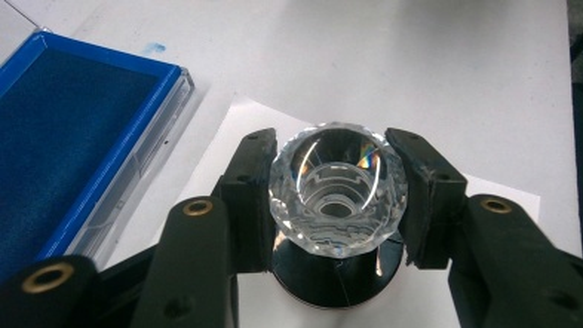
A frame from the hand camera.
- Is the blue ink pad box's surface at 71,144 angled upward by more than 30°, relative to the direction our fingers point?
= yes
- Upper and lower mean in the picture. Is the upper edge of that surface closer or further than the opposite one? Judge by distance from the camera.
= further
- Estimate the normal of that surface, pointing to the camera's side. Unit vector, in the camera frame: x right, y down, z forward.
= [-0.07, -0.46, -0.88]
